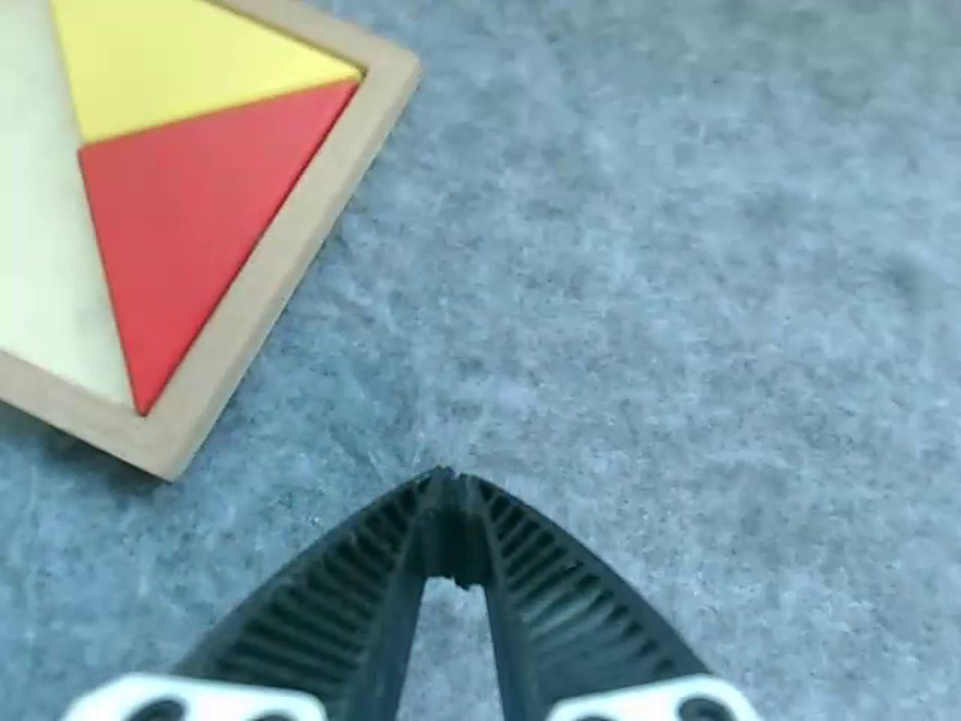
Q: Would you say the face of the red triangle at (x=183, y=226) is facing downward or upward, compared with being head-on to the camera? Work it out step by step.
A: Normal (right, down, forward): [0.01, -0.28, -0.96]
Result: up
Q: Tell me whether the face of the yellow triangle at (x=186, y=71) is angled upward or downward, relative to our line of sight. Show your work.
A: Normal (right, down, forward): [0.06, -0.21, -0.98]
Result: up
